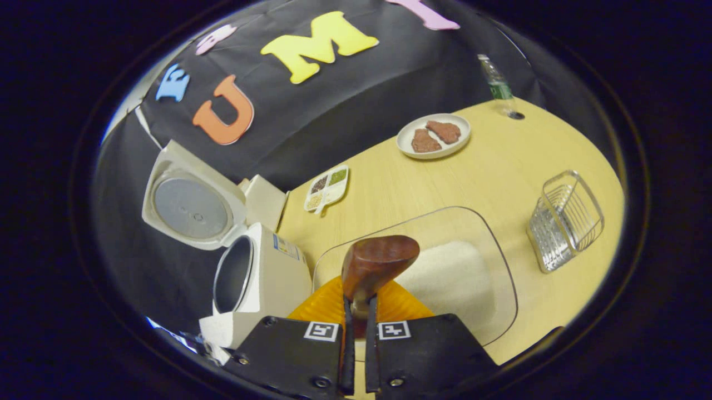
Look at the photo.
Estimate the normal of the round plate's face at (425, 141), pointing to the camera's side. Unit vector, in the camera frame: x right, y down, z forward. x=-0.57, y=-0.52, z=-0.64
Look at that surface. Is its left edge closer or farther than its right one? Farther
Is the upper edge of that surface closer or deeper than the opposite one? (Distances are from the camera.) Deeper
